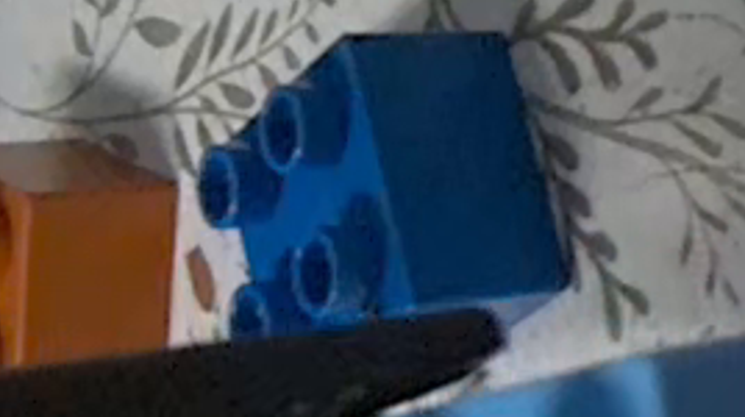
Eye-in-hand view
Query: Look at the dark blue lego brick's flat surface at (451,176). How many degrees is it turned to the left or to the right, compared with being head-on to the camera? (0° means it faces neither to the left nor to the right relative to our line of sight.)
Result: right by 29°
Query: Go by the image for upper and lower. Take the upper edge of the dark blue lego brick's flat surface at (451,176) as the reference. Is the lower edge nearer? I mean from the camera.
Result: yes
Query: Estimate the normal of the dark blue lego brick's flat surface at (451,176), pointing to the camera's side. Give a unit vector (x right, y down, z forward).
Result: x=0.42, y=-0.34, z=-0.84
